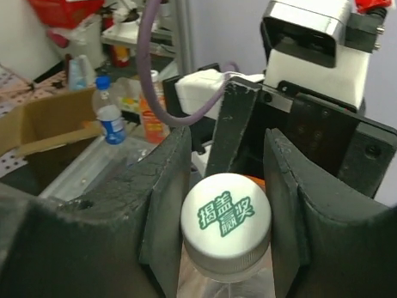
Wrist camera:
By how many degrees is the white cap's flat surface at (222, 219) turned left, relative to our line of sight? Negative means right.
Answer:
6
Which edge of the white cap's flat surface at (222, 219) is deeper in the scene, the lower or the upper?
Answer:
upper
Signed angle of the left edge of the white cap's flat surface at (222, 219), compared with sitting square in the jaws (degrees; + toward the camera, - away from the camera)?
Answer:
-4
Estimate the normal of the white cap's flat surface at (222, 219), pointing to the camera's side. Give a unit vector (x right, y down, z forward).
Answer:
[-0.14, -0.49, -0.86]
